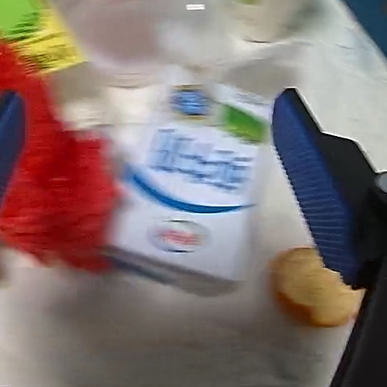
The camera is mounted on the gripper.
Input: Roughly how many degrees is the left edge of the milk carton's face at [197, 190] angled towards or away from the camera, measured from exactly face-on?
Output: 19° towards
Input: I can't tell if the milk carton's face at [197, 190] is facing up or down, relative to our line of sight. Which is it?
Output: up
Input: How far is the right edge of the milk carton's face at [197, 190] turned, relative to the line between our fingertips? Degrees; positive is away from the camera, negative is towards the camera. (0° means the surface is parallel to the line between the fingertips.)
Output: 12
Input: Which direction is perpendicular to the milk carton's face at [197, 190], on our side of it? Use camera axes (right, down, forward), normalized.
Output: [0.30, -0.38, -0.87]
